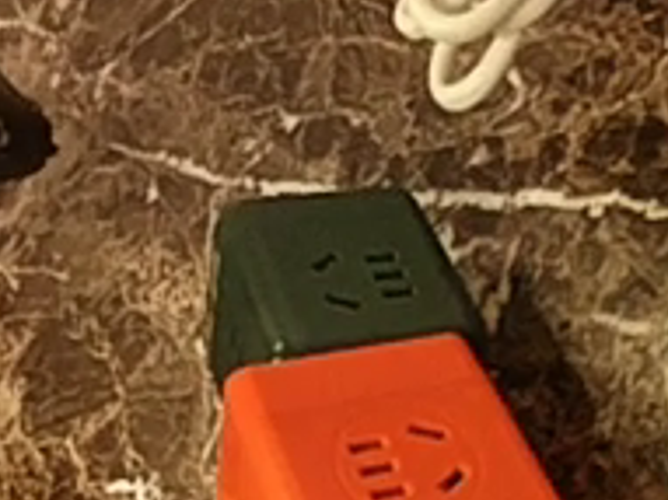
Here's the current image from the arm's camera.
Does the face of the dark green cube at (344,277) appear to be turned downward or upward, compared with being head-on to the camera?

up

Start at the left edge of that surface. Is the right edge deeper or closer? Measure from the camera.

deeper

